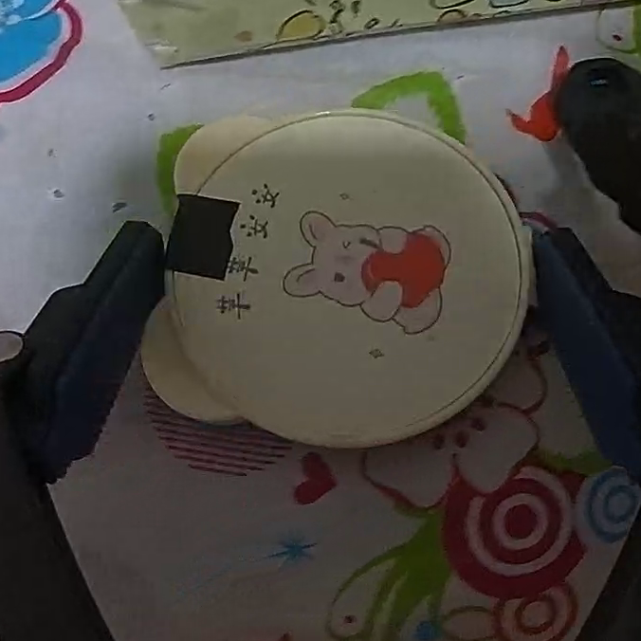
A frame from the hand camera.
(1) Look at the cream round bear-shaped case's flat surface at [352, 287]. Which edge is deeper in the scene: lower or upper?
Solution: upper
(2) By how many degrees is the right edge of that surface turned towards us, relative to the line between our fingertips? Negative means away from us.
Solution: 1
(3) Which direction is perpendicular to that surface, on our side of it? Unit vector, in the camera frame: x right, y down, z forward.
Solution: (-0.04, -0.23, -0.97)
